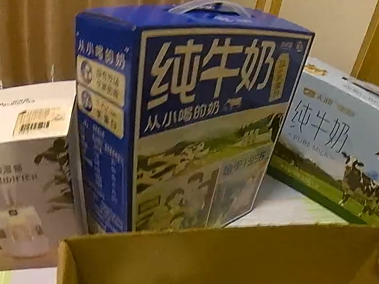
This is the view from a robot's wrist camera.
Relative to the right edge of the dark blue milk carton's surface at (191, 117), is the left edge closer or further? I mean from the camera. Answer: closer
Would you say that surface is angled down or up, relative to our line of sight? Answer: down
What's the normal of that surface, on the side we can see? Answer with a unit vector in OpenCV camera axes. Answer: x=0.65, y=0.46, z=-0.61
